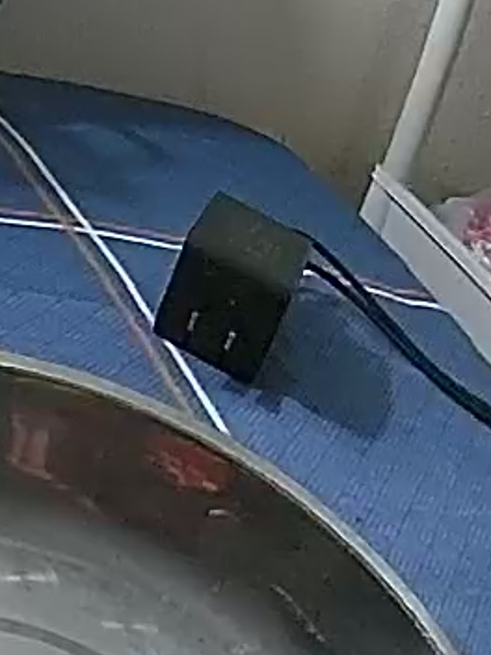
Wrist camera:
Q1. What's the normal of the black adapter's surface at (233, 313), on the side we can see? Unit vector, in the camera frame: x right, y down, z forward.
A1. [-0.13, 0.35, -0.93]

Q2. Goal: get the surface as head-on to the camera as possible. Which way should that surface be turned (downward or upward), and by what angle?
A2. Turn it upward by 20 deg

